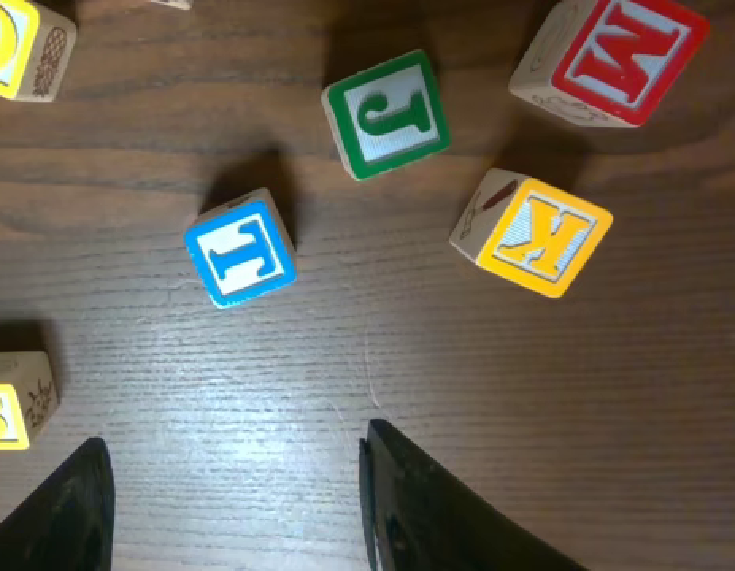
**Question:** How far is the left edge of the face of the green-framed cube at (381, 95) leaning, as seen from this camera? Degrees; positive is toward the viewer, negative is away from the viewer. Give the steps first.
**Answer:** Normal (right, down, forward): (0.13, 0.31, -0.94)
Result: 9

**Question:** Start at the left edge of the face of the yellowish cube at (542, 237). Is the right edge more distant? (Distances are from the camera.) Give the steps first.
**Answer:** Normal (right, down, forward): (0.13, 0.30, -0.95)
Result: Yep.

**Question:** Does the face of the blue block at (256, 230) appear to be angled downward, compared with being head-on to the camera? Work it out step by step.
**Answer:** Normal (right, down, forward): (0.13, 0.30, -0.94)
Result: Yep.

